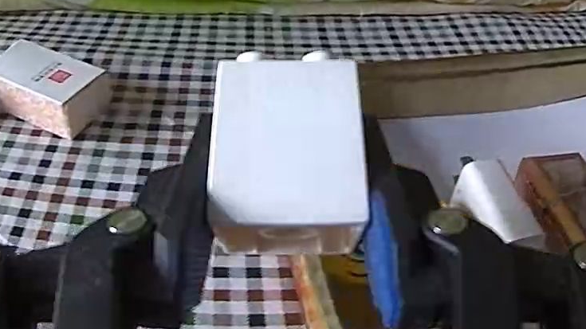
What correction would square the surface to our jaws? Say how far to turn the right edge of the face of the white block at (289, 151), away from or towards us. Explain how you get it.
Normal (right, down, forward): (-0.02, -0.37, -0.93)
Line between the fingertips: (1.00, 0.00, 0.03)
Result: Turn it away from us by 3°
